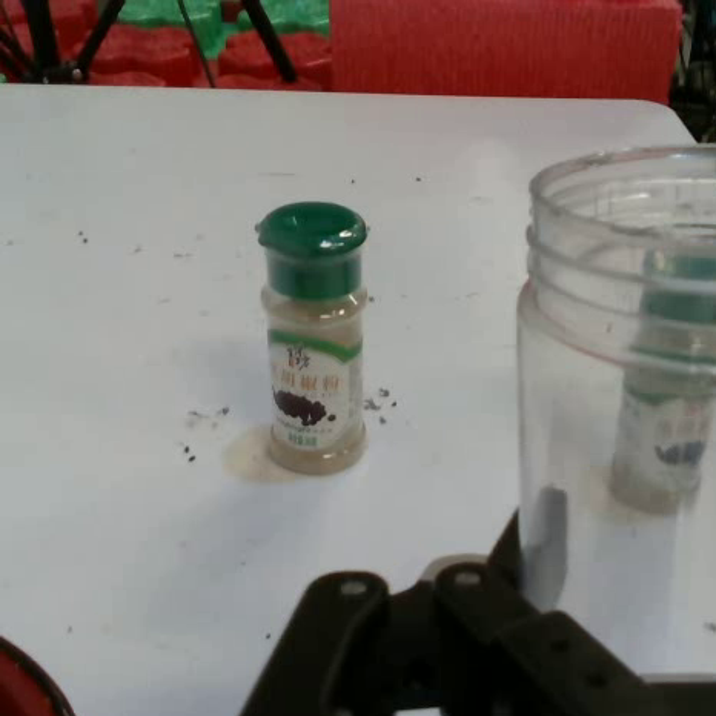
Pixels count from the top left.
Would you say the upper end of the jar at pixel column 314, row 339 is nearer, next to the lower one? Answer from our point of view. Yes.
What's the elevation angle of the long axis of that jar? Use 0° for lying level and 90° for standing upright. 88°.
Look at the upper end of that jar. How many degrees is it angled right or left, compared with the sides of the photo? 3° left.
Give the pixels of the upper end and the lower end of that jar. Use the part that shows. column 308, row 203 and column 320, row 473
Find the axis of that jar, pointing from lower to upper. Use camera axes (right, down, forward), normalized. [-0.01, -0.84, -0.54]
